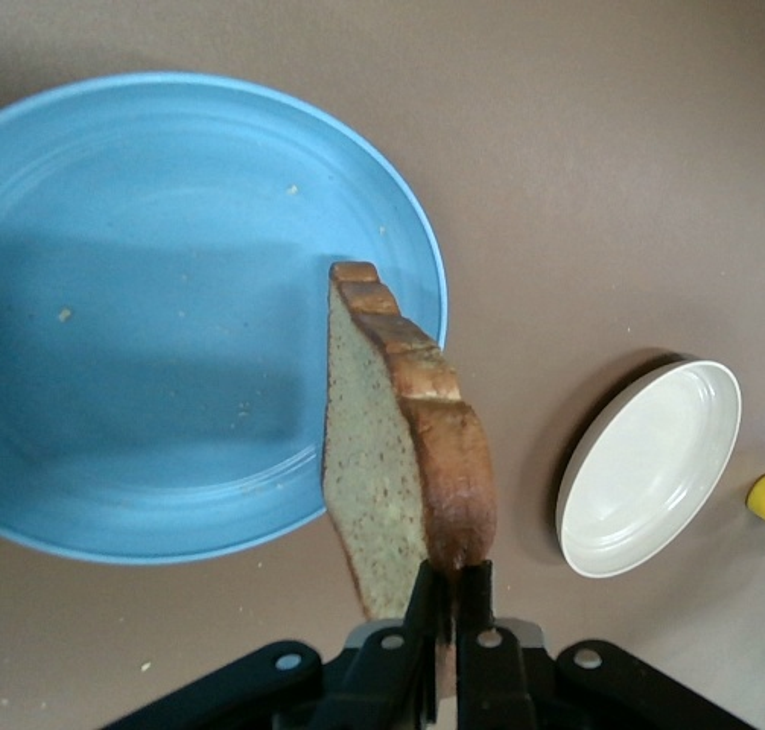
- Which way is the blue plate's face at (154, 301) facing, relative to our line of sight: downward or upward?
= down
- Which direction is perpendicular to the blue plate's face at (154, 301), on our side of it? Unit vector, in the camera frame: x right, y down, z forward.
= x=0.43, y=0.43, z=-0.80
